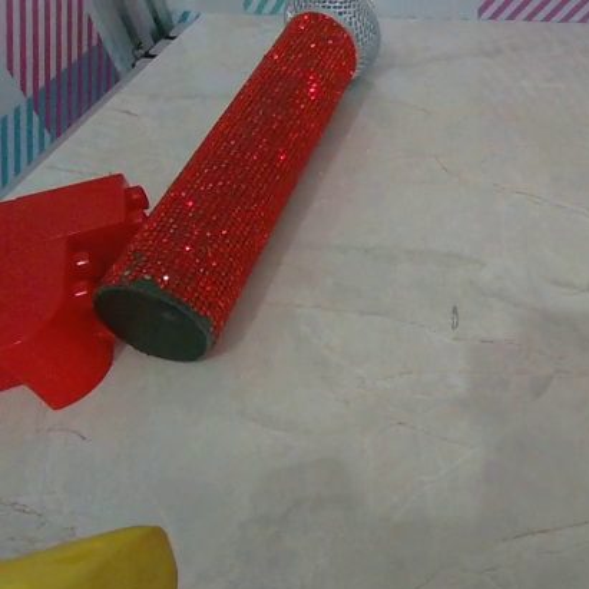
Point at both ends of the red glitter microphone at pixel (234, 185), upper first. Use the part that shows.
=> (333, 16) and (139, 350)
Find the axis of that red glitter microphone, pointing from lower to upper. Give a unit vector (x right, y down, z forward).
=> x=0.31, y=-0.75, z=0.59
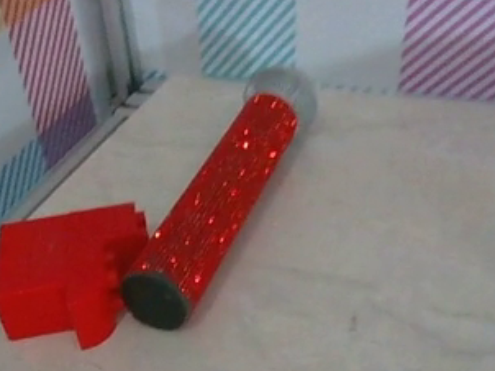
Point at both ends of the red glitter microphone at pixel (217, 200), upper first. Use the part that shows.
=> (298, 71) and (141, 322)
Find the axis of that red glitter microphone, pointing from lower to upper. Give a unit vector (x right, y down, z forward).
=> x=0.33, y=-0.55, z=0.76
